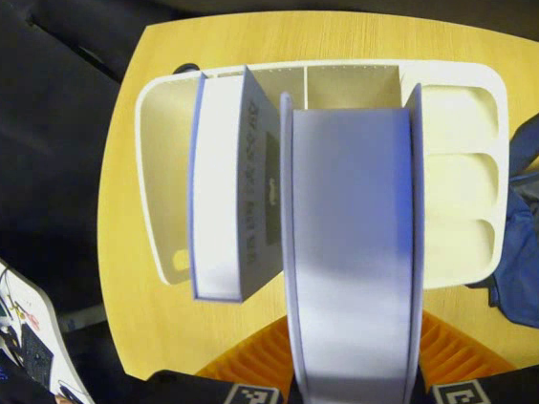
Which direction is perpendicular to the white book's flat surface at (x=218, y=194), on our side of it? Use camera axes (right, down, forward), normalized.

[-0.18, -0.11, -0.98]

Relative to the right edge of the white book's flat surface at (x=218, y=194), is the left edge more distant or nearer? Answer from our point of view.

more distant

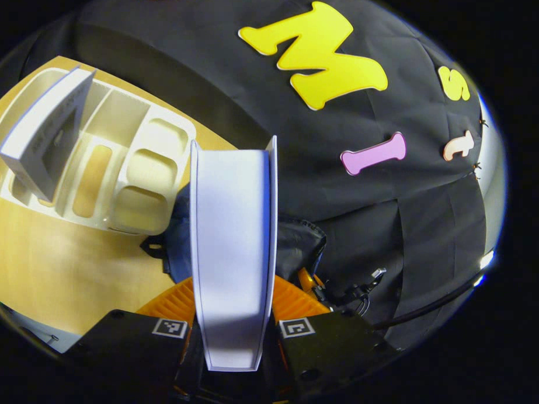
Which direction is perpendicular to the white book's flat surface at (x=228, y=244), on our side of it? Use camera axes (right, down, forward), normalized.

[0.23, -0.02, -0.97]

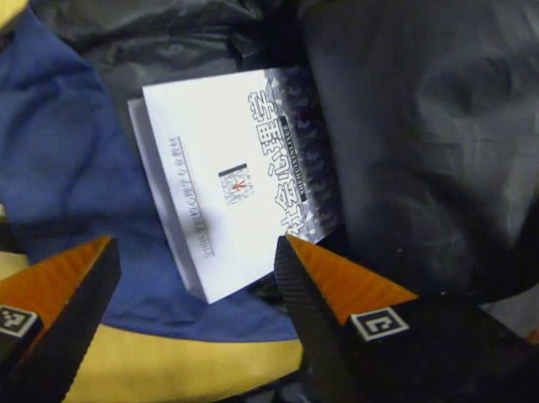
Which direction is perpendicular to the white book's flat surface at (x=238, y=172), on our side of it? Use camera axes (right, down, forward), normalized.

[0.64, 0.12, -0.76]

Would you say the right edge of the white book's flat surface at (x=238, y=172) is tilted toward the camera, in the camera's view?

no

